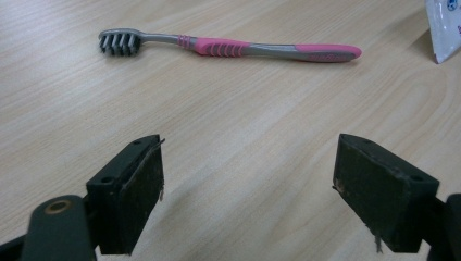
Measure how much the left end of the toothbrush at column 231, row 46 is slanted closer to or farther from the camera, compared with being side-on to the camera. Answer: farther from the camera by 2°
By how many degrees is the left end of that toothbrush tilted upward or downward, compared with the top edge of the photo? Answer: upward by 5°
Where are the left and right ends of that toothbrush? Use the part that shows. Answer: column 99, row 35 and column 359, row 58
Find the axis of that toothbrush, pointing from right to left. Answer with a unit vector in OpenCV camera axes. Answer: (-1.00, -0.09, 0.00)
